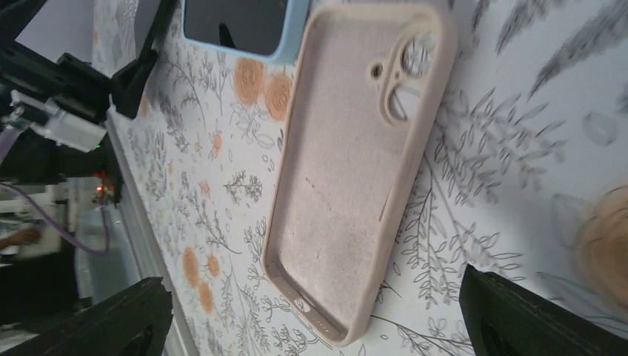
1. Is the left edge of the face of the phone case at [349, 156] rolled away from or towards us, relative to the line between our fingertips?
away
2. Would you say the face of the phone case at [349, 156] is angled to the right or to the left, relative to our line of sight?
left
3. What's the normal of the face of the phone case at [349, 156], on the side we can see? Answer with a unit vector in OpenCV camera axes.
[-0.73, 0.04, -0.68]
